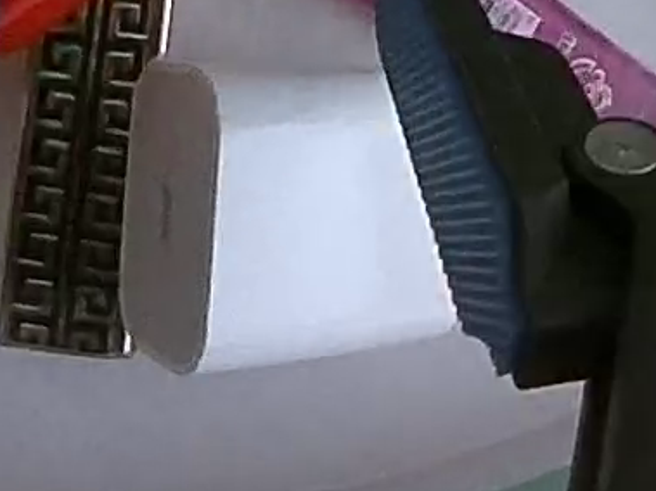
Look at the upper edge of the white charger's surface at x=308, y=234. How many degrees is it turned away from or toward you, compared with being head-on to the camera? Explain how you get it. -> Normal (right, down, forward): [0.55, 0.24, -0.80]
Result: Toward by 16 degrees
